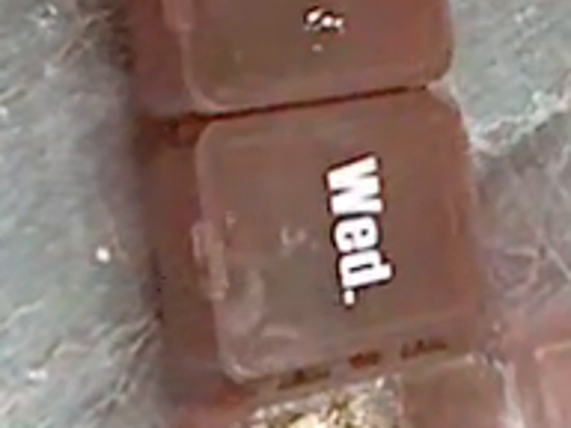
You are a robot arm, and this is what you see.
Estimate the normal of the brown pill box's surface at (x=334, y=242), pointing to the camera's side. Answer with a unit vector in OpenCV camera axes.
x=0.52, y=-0.04, z=-0.85
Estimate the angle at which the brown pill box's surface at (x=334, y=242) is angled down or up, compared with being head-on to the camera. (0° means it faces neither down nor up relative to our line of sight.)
2 degrees up
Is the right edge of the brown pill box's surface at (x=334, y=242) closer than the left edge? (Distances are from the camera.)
no
